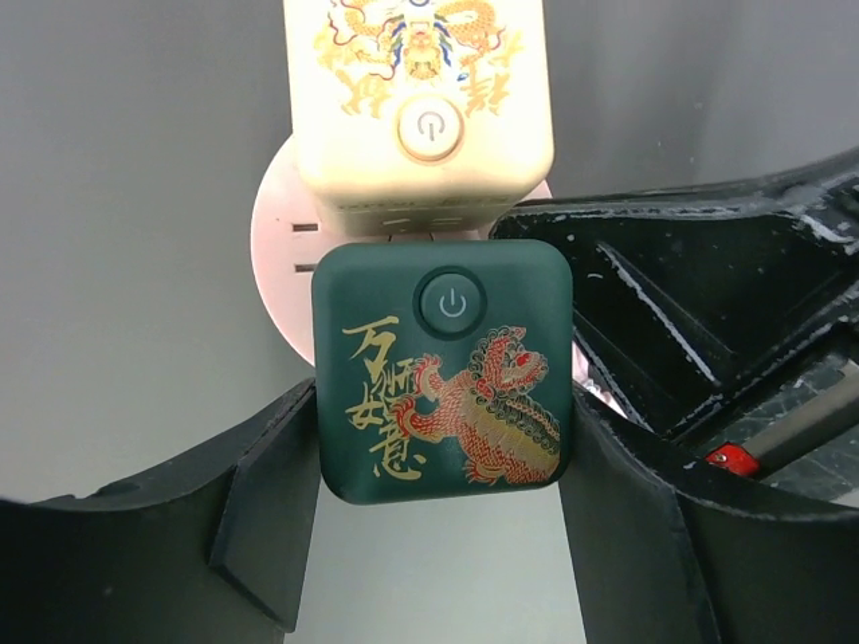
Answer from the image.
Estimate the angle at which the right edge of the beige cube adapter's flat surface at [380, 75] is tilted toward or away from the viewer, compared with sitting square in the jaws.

away by 1 deg

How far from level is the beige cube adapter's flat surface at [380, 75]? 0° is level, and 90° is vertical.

7 deg

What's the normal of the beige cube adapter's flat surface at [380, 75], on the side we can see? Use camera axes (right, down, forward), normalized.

(-0.02, 0.06, -1.00)

